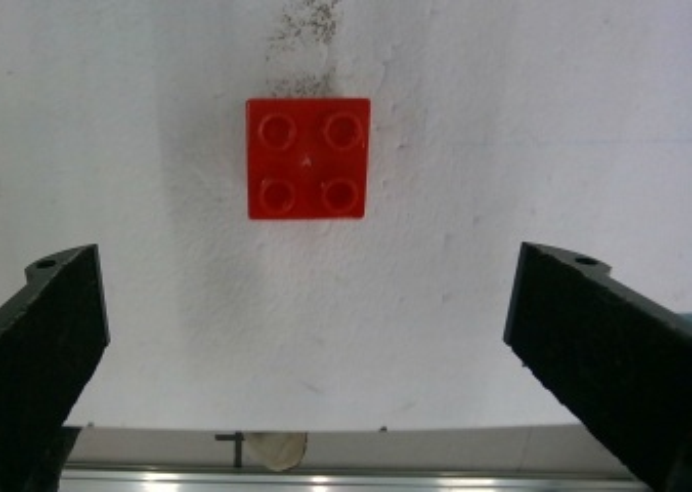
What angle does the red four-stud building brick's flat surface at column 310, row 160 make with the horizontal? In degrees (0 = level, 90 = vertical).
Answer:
9°
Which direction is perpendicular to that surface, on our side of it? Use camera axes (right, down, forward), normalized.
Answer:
[0.16, 0.18, -0.97]
